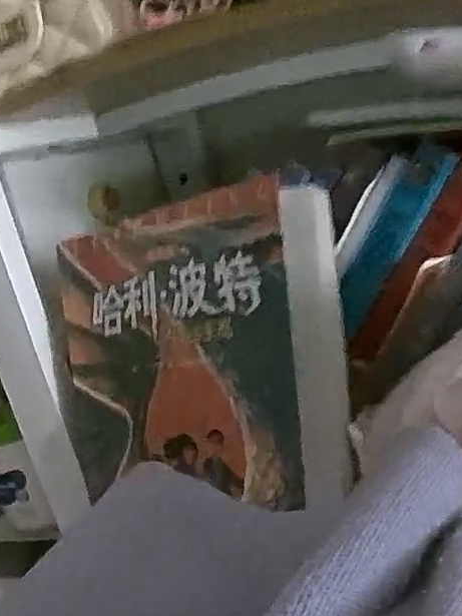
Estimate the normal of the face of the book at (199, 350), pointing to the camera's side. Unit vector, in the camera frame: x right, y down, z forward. (-0.64, 0.01, -0.77)
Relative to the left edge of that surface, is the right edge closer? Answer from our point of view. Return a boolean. True
